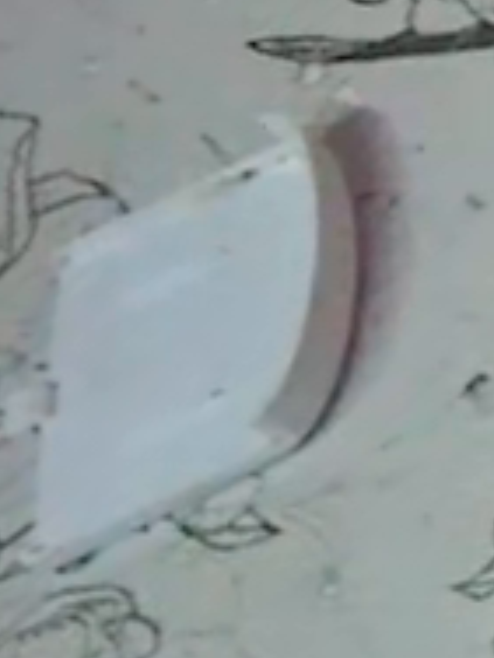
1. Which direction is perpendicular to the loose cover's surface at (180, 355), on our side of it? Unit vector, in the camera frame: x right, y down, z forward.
(-0.66, -0.46, -0.60)
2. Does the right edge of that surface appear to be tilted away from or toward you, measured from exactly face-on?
Toward me.
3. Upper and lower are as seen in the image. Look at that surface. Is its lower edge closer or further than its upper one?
Closer.
